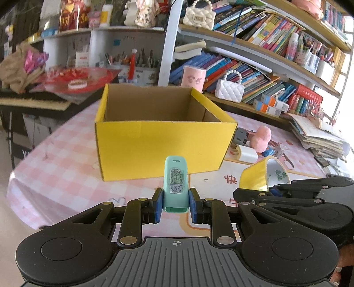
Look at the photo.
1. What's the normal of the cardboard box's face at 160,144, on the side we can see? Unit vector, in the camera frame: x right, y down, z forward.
x=0.30, y=0.59, z=-0.75
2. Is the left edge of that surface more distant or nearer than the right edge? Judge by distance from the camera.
Nearer
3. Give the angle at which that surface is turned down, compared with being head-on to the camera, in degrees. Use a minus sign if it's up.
37
